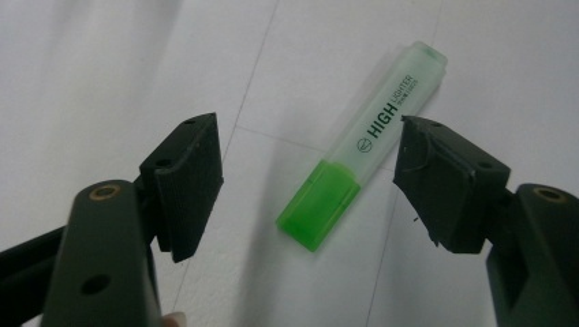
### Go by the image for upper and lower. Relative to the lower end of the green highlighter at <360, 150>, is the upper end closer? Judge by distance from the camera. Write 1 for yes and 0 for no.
0

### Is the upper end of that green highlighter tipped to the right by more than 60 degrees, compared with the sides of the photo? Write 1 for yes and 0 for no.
0

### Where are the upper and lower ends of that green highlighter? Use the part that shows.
<437, 51> and <292, 237>

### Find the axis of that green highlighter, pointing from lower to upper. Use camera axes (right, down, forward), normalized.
[0.62, -0.78, 0.08]

